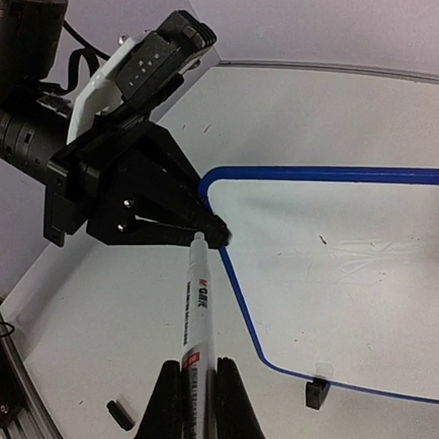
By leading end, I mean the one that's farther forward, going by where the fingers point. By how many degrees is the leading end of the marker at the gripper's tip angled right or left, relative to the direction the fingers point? 0°
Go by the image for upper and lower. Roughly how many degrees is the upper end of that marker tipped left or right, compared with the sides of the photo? 1° right
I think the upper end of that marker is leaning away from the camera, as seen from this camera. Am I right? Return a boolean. True
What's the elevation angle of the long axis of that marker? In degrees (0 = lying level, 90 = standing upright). 22°
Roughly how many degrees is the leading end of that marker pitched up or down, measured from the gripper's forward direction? 5° down
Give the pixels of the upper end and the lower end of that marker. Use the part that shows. column 200, row 233 and column 197, row 438
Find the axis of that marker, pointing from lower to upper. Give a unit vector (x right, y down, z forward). (-0.05, -0.42, 0.91)
